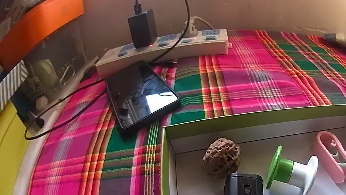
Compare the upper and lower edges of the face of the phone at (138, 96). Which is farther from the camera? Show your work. Normal (right, down, forward): [-0.21, -0.79, -0.58]
Result: upper
